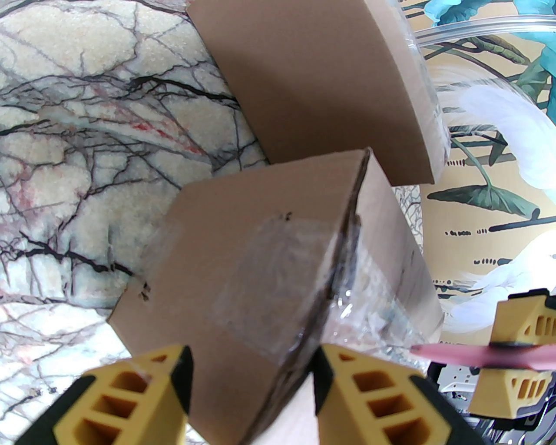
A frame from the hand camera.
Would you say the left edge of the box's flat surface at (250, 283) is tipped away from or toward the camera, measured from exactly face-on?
away
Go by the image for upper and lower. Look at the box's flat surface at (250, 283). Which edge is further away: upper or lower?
the upper edge
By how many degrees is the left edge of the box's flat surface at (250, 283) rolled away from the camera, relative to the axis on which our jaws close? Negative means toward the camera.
42
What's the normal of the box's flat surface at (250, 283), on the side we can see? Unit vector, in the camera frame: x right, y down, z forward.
(-0.60, -0.53, -0.60)
